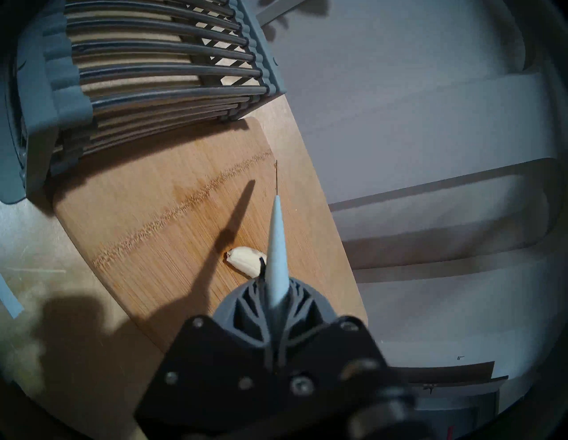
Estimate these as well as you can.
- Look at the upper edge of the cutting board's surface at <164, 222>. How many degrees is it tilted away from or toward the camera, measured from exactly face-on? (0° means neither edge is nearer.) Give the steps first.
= Normal (right, down, forward): [0.83, -0.16, -0.53]
Result: 10° away
